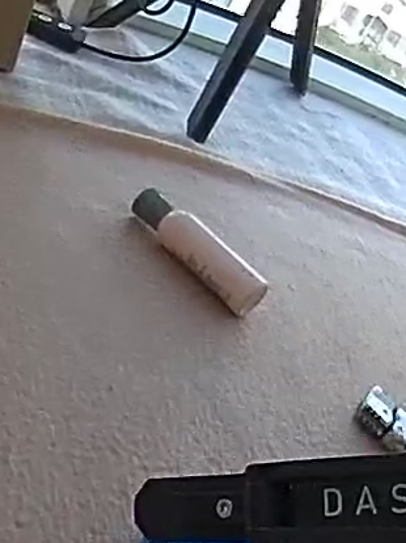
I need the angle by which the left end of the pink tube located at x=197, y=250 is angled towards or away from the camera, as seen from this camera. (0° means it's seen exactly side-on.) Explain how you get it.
Ends: left x=135, y=197; right x=257, y=305
Axis, right to left (right, down, forward): (-0.70, -0.63, 0.34)
Result: Away by 22°.
